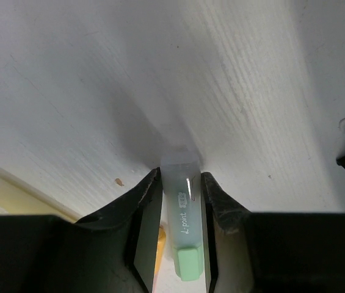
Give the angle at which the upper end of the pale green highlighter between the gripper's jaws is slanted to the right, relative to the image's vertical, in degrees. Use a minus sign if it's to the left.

-5

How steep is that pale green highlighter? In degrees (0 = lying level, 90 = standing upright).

6 degrees

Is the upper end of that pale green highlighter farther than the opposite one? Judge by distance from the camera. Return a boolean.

false

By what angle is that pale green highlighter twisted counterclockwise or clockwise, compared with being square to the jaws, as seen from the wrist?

CCW by 3 degrees

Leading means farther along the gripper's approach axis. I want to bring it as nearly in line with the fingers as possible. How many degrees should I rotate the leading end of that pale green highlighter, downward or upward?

turn it down by 66 degrees

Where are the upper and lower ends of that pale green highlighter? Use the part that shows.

[178, 152] and [189, 280]

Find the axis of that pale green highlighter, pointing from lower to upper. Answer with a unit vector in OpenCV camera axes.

x=-0.09, y=-0.90, z=-0.43

